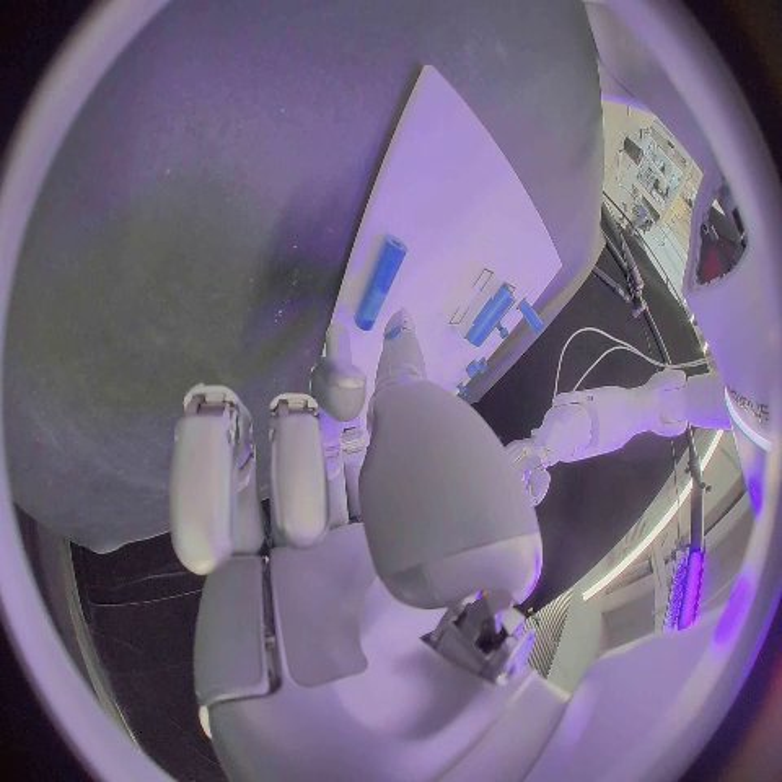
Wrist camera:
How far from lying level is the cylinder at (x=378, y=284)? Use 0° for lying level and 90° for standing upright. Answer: 1 degree.
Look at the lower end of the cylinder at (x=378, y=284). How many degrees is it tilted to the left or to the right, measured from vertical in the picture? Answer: To the left by 23 degrees.
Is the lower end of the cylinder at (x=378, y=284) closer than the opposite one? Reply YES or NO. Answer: NO
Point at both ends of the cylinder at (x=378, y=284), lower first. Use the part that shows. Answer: (x=360, y=327) and (x=398, y=240)
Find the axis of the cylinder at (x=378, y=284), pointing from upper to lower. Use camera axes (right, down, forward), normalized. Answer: [-0.45, 0.58, 0.68]
